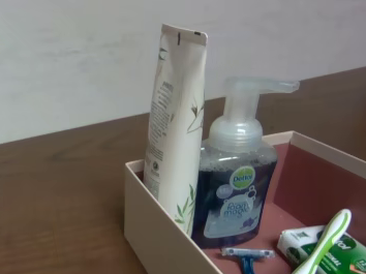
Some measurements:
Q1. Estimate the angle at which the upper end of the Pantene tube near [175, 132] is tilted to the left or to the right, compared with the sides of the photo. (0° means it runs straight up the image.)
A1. 4 deg right

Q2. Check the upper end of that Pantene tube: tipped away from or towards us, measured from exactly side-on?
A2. towards

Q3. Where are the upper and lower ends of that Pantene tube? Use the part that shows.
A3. [182, 23] and [168, 231]

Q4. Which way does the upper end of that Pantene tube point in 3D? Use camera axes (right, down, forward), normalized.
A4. [0.05, -0.96, -0.26]

